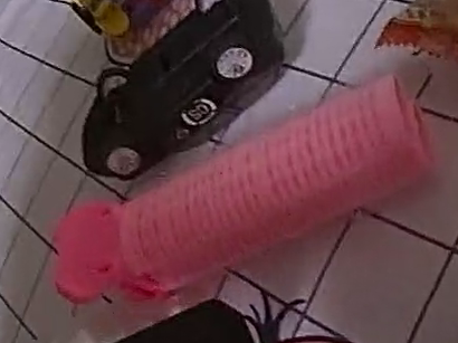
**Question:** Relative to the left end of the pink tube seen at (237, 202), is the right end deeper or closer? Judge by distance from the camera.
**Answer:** closer

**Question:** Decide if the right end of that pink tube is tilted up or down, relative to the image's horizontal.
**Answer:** up

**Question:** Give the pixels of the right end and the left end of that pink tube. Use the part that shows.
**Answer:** (426, 126) and (55, 283)

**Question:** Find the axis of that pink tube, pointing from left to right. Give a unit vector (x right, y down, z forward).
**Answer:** (0.83, -0.34, -0.44)

